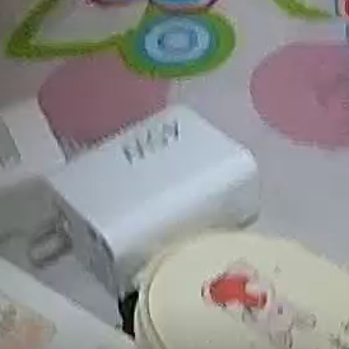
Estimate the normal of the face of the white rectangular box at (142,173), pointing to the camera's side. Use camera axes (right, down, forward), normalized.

(-0.07, -0.72, -0.69)

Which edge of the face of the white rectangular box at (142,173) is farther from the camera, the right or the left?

The left edge

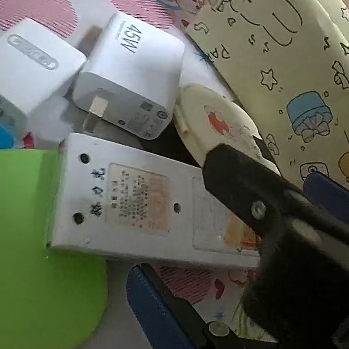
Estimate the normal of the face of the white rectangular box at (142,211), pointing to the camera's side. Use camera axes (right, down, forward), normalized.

(0.62, -0.29, -0.73)

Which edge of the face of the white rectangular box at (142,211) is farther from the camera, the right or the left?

The right edge

